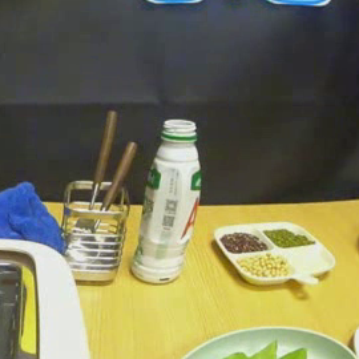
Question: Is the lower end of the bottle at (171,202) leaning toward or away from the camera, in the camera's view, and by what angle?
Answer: 17 degrees away from the camera

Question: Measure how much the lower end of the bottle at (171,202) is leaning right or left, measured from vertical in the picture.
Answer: 11 degrees left

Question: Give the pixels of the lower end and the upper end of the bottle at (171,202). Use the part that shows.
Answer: (151,283) and (182,119)

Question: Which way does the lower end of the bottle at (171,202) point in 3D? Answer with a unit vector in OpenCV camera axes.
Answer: [-0.13, 0.97, 0.22]

